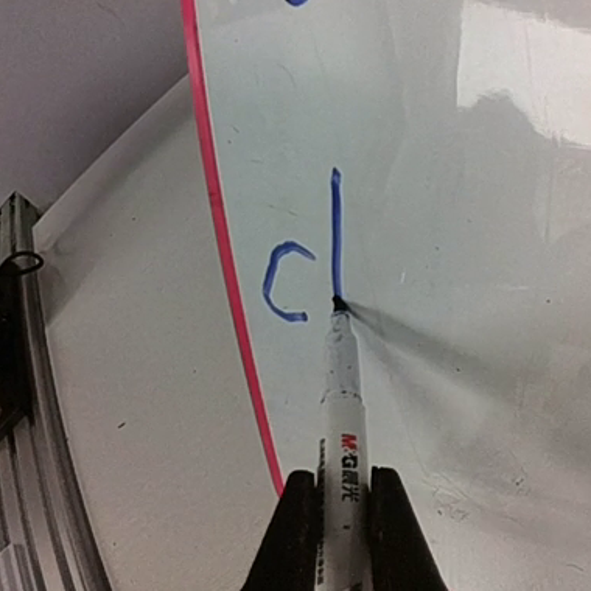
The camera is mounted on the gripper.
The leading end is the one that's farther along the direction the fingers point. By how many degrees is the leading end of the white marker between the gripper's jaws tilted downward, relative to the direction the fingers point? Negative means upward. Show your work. Ends: upper (x=341, y=297); lower (x=346, y=590)
Axis, lower to upper (right, down, forward): x=0.06, y=-0.58, z=0.81
Fingers: x=0.08, y=-0.57, z=0.82
Result: -1
